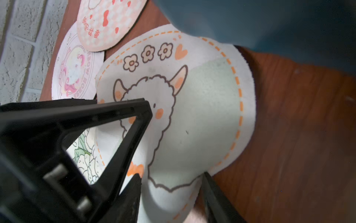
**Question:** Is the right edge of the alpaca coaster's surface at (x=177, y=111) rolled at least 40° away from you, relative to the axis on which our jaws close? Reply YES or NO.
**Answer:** NO

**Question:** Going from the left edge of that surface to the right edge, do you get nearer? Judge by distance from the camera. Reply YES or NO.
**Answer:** YES

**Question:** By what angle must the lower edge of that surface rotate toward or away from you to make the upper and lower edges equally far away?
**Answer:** Turn it away from me by 6°.

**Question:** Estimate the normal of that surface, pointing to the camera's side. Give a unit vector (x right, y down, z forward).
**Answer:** [-0.44, -0.09, -0.89]

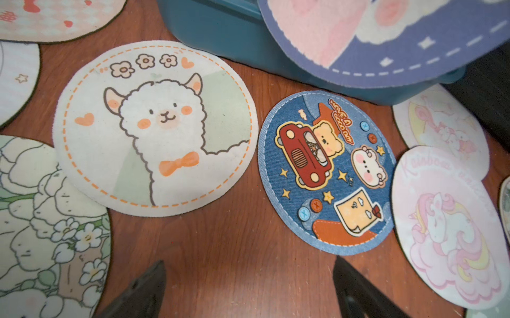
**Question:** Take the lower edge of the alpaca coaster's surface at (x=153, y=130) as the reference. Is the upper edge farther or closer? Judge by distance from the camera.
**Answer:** Farther.

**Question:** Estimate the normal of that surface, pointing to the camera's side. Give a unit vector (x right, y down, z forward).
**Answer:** [0.25, -0.32, -0.91]

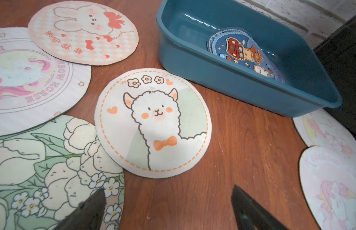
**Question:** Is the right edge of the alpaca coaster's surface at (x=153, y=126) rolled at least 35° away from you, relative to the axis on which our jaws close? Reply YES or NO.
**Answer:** NO

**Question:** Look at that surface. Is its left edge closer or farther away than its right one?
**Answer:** Closer.

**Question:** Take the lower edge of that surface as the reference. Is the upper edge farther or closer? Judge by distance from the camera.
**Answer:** Farther.

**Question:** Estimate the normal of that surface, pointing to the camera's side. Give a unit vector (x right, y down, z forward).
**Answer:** [0.30, -0.48, -0.82]

